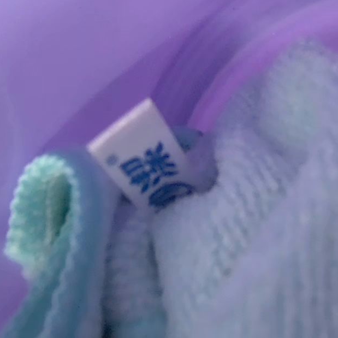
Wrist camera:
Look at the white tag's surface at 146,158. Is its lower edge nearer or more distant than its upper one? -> more distant
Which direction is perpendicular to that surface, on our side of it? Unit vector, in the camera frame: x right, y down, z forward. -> x=-0.03, y=0.39, z=-0.92
